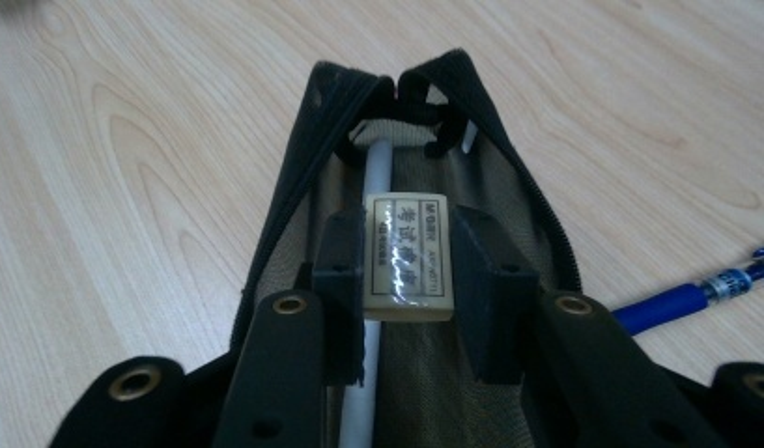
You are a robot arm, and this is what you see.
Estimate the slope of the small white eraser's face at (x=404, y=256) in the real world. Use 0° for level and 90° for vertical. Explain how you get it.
Normal (right, down, forward): x=0.01, y=-0.46, z=-0.89
Up: x=-0.02, y=-0.38, z=-0.93
Result: 6°.
